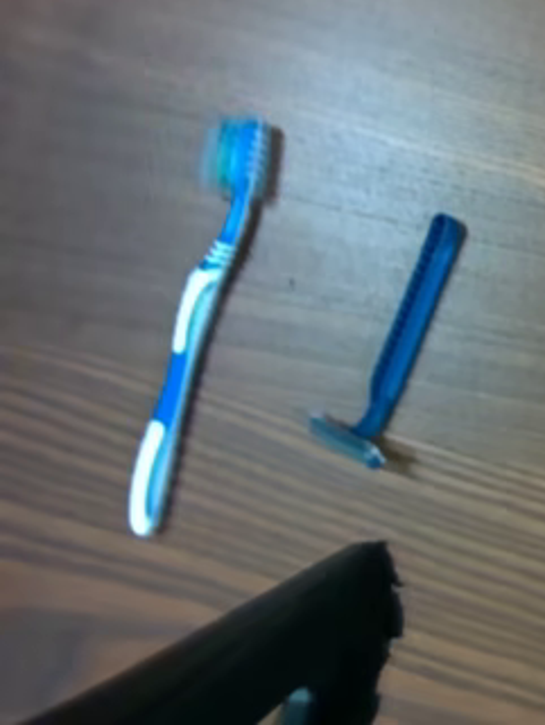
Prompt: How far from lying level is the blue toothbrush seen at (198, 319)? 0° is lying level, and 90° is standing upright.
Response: 1 deg

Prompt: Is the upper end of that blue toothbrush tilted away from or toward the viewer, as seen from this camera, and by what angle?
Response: toward the viewer by 7 deg

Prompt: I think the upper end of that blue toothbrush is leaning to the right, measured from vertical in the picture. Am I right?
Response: yes

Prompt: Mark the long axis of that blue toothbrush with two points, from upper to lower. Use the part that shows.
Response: (260, 120) and (131, 535)

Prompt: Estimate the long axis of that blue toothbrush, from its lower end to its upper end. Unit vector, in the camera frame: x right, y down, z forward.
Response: [0.24, -0.96, -0.15]

